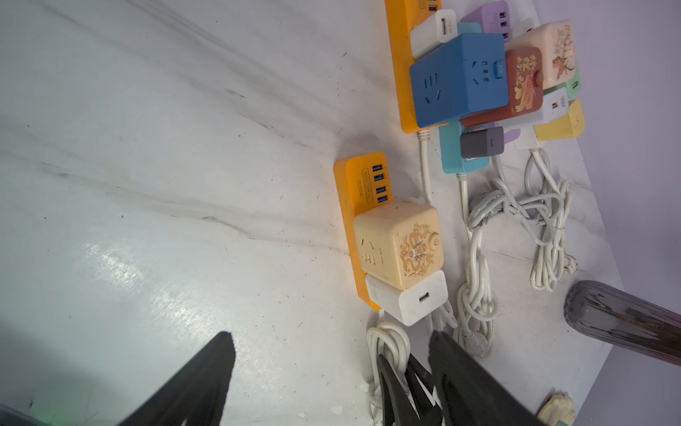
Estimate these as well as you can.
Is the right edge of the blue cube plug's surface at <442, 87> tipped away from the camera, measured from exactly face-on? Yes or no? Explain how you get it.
Normal (right, down, forward): [-0.86, 0.28, -0.43]
Result: No
